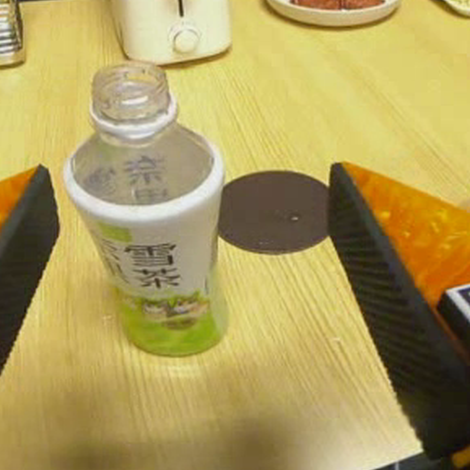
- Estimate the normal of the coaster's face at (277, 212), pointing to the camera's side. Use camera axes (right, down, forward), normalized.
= [-0.02, -0.59, -0.81]
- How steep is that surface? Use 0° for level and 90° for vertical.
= 1°
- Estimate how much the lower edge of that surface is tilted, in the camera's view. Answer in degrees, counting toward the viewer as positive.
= 39
